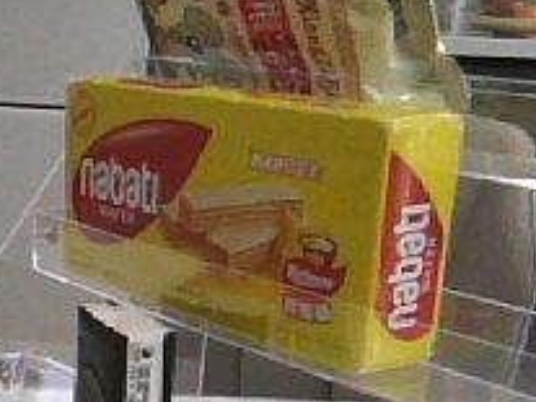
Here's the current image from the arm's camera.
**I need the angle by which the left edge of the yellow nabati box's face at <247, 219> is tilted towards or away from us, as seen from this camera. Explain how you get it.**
Normal (right, down, forward): (-0.73, 0.08, -0.67)
Result: Away by 48°.

